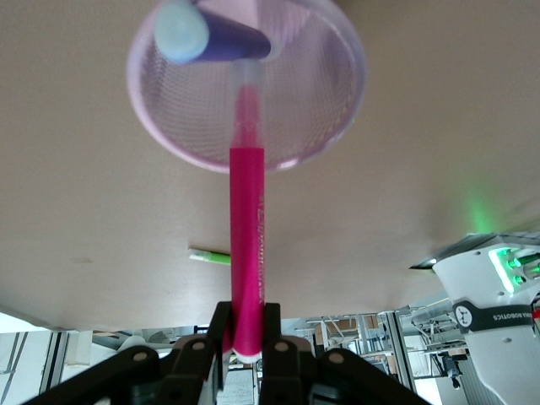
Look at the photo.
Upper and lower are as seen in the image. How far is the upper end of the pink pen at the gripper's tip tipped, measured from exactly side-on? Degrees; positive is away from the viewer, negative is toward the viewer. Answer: -4
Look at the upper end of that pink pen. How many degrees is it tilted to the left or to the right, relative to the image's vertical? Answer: 1° left
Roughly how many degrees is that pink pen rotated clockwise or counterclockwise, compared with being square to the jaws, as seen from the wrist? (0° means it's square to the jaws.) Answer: 0°
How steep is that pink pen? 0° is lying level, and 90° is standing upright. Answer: 59°
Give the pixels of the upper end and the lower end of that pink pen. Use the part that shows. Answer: (245,60) and (248,363)
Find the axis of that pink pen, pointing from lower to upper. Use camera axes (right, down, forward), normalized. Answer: (-0.01, -1.00, -0.04)
